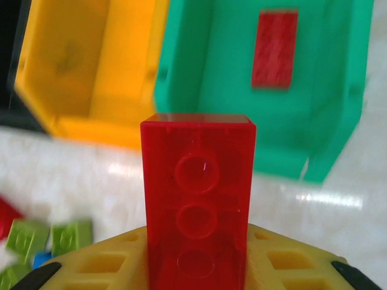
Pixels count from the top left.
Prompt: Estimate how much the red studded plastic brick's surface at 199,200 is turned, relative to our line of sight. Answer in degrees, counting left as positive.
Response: 2

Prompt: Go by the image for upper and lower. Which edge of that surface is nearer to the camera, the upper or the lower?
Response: upper

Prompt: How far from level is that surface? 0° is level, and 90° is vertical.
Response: 19 deg

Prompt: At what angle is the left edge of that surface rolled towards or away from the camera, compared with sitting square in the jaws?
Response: 4 deg away

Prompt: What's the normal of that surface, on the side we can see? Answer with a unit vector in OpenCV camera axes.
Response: (-0.06, 0.19, -0.98)

